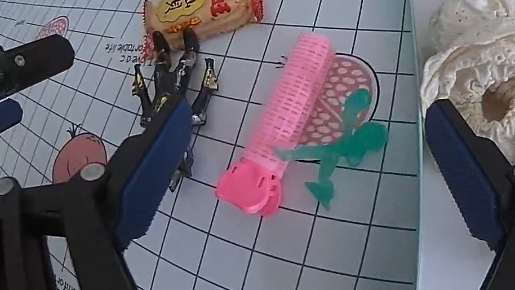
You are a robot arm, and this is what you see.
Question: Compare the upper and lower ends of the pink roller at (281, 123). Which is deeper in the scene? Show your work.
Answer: Ends: upper (322, 35); lower (239, 209)
Axis, lower to upper (right, down, forward): [0.44, -0.89, 0.11]
Result: upper

